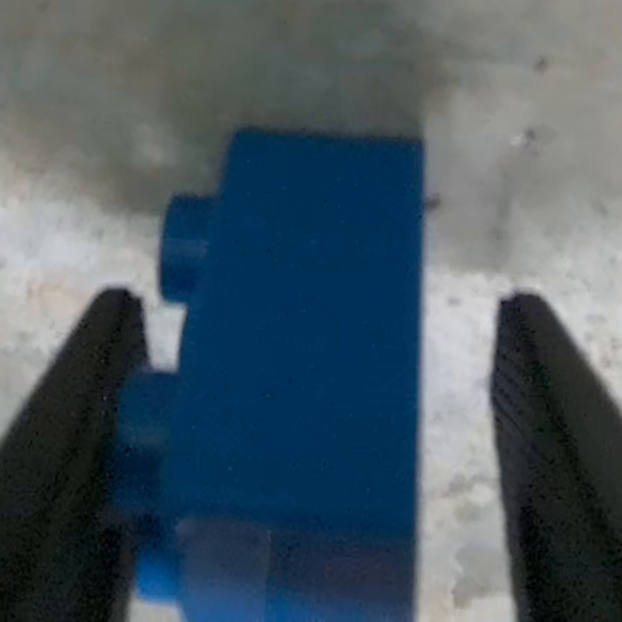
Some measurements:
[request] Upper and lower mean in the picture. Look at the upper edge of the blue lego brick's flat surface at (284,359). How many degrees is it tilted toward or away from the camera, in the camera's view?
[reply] Away by 29°
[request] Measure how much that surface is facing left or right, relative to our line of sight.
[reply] 0°
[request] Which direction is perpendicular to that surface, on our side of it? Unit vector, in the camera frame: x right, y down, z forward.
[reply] (0.02, -0.51, -0.86)
